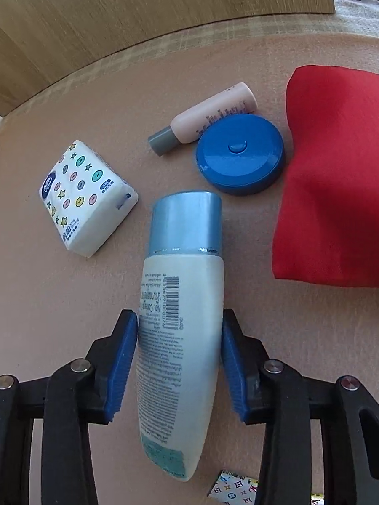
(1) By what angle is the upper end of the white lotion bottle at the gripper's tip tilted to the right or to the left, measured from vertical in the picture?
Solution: 5 degrees to the right
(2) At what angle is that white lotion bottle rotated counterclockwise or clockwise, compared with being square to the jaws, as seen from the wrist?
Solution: 5 degrees clockwise
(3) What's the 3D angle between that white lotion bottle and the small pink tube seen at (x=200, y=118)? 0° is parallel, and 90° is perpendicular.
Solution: 65 degrees
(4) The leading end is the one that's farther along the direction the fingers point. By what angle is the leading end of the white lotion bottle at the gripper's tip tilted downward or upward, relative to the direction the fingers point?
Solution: 65 degrees upward
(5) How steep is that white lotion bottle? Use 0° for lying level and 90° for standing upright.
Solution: 2 degrees
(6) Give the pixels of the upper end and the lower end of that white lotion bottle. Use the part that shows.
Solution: (x=191, y=190) and (x=165, y=479)
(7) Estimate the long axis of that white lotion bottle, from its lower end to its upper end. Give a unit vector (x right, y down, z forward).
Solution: (0.07, -0.98, 0.16)
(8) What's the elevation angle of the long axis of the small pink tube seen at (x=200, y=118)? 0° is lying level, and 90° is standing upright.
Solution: 5 degrees
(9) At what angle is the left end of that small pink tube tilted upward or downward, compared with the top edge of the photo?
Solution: 31 degrees downward
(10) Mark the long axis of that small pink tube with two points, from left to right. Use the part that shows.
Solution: (x=152, y=149) and (x=250, y=90)
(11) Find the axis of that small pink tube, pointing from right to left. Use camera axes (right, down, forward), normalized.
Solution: (-0.83, 0.42, 0.35)
